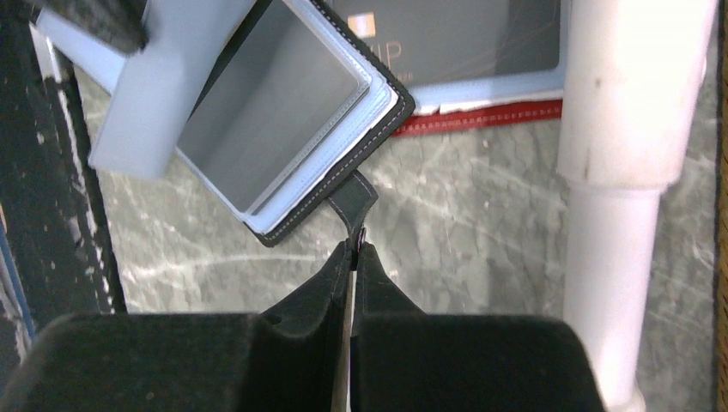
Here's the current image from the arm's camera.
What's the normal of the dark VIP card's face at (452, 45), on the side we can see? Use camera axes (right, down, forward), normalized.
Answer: x=-0.17, y=0.33, z=-0.93
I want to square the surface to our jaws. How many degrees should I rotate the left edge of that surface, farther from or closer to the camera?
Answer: Turn it 8 degrees closer to the camera.
